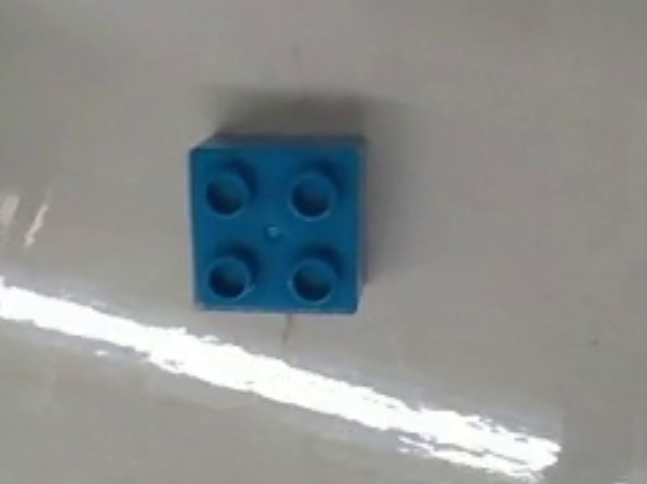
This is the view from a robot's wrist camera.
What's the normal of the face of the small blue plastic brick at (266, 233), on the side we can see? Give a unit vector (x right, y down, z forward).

x=-0.13, y=0.21, z=-0.97

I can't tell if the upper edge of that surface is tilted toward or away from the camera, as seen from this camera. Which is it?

toward

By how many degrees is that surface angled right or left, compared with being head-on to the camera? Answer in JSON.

{"direction": "left", "degrees": 10}

